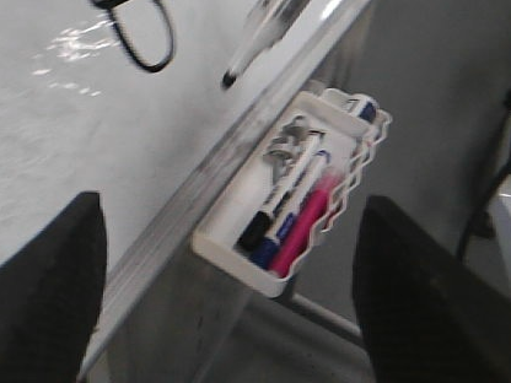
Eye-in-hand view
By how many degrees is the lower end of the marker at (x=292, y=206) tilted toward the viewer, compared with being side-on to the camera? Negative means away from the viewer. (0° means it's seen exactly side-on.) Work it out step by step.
Ends: lower (x=258, y=265); upper (x=325, y=150)
Axis, upper to lower (right, down, forward): (-0.45, 0.66, -0.60)
Result: 38
